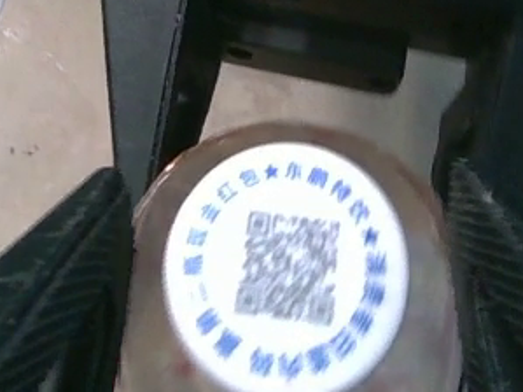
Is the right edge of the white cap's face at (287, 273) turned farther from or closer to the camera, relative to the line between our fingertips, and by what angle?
0°.

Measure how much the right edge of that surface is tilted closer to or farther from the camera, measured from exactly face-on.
1° closer.

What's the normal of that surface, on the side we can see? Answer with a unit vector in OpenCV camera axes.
x=-0.06, y=-0.13, z=-0.99

